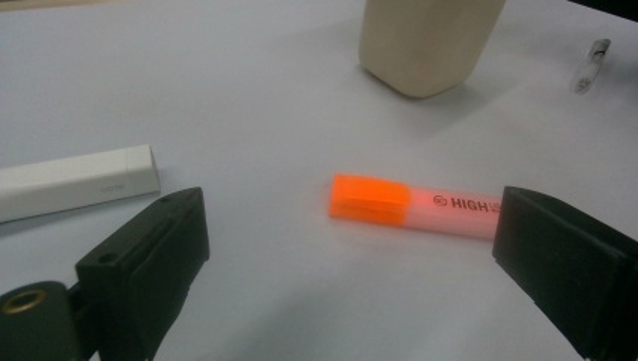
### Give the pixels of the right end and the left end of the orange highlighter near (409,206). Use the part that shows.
(498,220) and (331,194)

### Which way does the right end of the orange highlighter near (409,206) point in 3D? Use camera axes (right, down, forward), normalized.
x=0.99, y=0.15, z=-0.02

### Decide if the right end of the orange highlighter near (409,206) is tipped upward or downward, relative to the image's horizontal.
Downward.

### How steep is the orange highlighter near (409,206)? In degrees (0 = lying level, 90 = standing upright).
0°.

